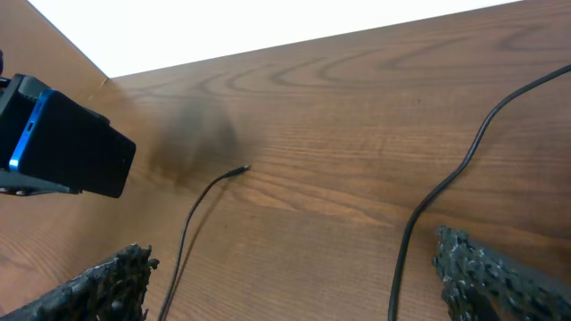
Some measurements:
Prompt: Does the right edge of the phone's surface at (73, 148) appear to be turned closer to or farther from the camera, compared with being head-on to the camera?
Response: farther

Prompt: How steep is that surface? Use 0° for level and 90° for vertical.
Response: 64 deg

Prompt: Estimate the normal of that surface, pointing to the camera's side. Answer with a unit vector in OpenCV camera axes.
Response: (0.99, 0.15, -0.07)

